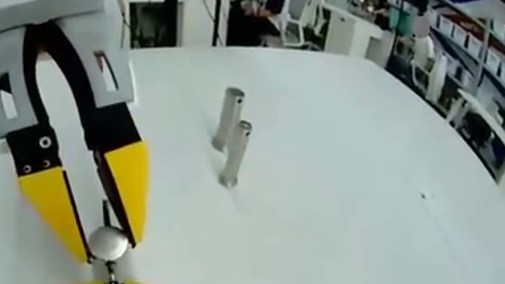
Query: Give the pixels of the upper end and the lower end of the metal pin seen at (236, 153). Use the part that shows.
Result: (244, 120) and (226, 186)
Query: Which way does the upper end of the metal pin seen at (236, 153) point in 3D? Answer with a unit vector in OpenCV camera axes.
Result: (0.25, -0.80, -0.54)
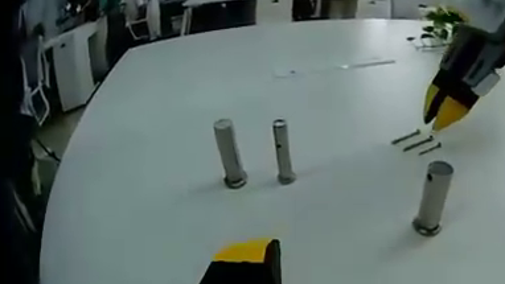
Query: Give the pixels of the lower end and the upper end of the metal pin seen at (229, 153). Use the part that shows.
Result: (238, 188) and (221, 119)
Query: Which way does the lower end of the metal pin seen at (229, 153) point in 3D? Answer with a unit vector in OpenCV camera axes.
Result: (0.15, 0.84, 0.52)
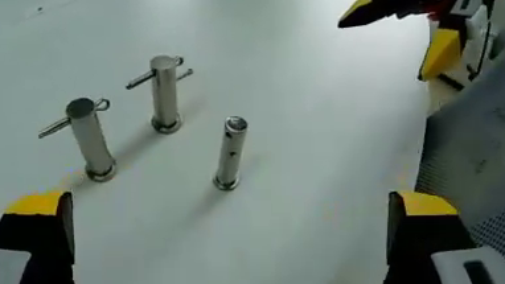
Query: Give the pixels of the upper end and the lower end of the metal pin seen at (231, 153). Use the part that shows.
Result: (237, 116) and (225, 190)
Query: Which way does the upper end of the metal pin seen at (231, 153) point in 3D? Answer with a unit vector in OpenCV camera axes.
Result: (0.15, -0.65, -0.75)
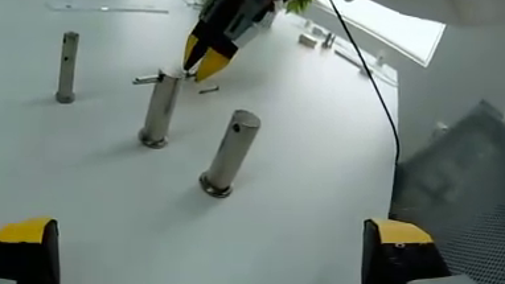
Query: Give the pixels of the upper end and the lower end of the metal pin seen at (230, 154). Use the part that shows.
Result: (250, 113) and (210, 194)
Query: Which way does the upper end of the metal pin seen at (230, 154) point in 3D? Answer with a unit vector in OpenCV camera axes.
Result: (0.39, -0.74, -0.55)
